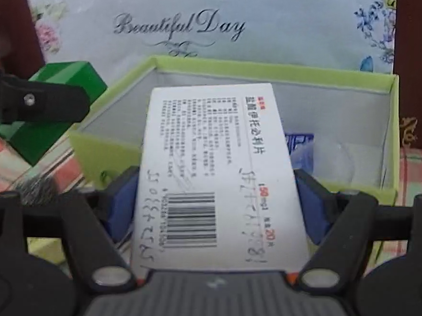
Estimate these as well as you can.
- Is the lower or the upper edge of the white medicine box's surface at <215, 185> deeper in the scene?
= the upper edge
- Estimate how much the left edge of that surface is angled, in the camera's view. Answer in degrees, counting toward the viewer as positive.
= -4
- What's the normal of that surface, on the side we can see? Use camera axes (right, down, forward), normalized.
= [-0.06, -0.65, -0.76]
